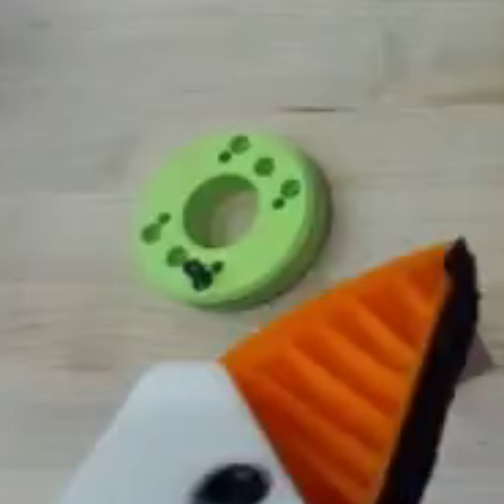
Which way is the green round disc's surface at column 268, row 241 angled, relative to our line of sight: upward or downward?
Up
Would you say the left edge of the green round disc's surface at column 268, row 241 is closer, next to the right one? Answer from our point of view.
No
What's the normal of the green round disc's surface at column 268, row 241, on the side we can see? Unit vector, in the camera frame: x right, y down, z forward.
x=-0.46, y=-0.32, z=-0.83
